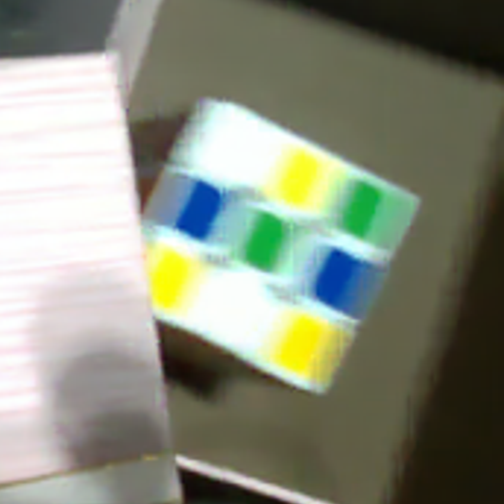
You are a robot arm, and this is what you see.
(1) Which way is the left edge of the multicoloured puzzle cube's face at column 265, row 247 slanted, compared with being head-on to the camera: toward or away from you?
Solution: toward
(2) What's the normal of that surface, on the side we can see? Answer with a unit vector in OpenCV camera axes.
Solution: [0.49, 0.00, -0.87]
